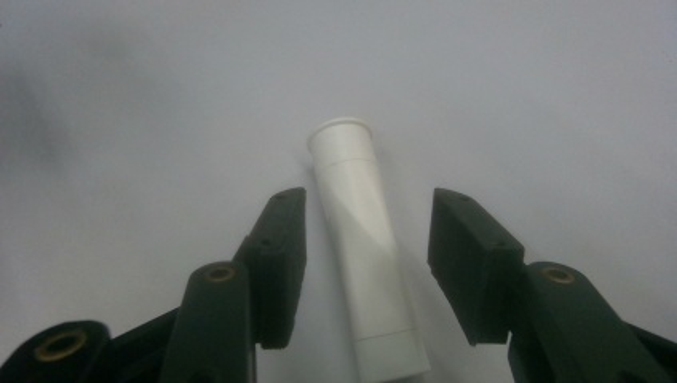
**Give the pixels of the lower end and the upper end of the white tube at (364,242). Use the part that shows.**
(398,378) and (333,120)

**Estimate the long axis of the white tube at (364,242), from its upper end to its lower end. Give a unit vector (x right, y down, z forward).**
(0.20, 0.86, -0.47)

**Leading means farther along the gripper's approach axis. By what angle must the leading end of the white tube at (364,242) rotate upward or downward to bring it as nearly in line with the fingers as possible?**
turn it down by 44 degrees

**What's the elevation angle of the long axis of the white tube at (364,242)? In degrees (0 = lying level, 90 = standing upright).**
1 degree

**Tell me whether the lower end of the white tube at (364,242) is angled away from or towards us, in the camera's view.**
towards

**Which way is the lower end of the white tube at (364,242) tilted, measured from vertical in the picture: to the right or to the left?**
right

